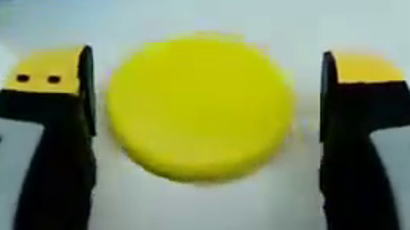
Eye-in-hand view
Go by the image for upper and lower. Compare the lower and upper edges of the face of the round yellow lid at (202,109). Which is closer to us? lower
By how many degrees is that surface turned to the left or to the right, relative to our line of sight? 1 degree right
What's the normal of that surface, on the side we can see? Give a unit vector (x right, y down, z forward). [0.02, -0.45, -0.89]
